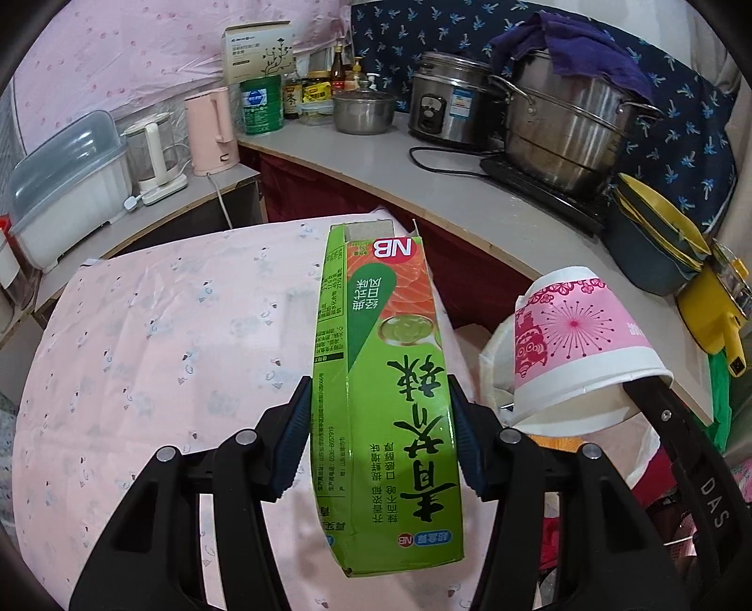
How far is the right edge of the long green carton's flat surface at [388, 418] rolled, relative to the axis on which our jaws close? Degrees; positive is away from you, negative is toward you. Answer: -9
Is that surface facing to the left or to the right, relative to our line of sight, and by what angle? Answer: 6 degrees to the left.
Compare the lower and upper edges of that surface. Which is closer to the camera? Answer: The lower edge.
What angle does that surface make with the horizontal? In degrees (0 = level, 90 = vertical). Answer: 14 degrees.
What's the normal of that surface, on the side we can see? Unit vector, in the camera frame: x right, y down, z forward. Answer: [-0.14, -0.52, -0.84]
